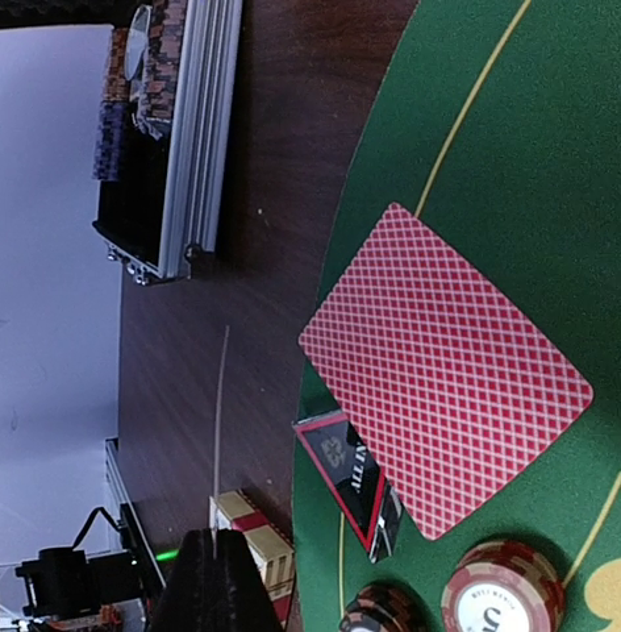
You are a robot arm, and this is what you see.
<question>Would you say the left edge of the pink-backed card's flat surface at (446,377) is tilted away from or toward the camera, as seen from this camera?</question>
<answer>Away.</answer>
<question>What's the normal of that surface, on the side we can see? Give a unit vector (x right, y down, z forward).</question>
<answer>[-0.70, -0.13, -0.70]</answer>
